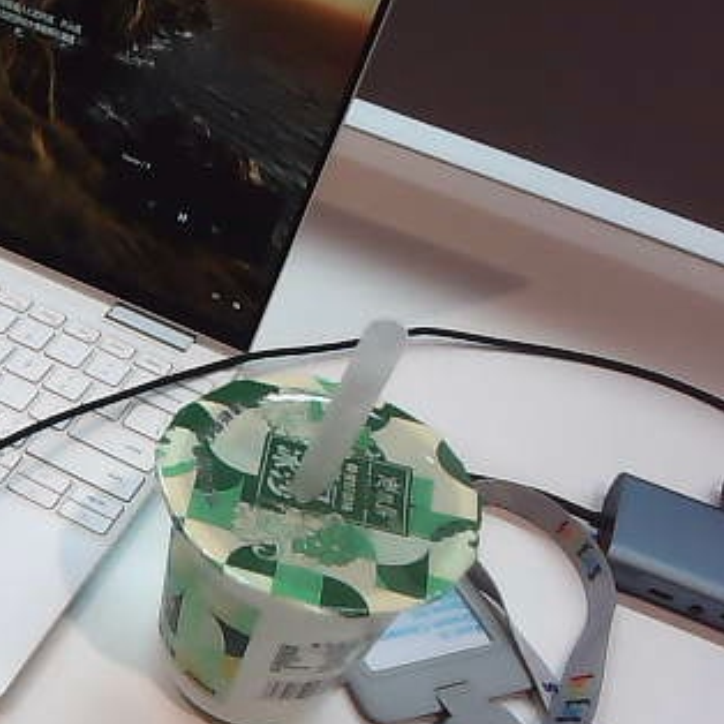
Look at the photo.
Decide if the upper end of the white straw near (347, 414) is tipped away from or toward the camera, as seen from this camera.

Toward the camera.

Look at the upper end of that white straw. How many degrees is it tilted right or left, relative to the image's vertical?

Right by 28°.

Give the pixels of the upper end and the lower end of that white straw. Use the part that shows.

(395, 323) and (300, 502)

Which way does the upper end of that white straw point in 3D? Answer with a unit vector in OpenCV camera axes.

(0.30, -0.63, -0.71)

